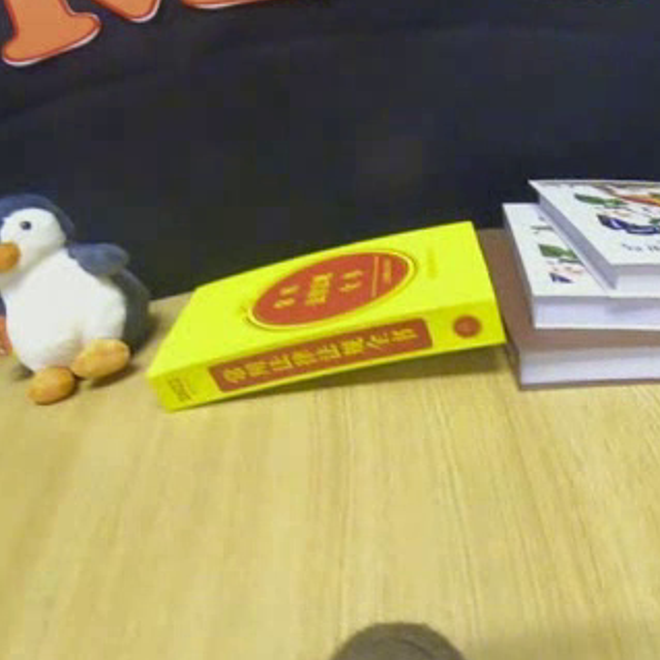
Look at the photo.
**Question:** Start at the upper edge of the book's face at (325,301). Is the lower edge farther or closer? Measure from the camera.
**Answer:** Closer.

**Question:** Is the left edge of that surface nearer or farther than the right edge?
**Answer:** Farther.

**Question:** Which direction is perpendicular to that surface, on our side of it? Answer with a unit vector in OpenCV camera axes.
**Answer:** (-0.34, -0.83, -0.44)

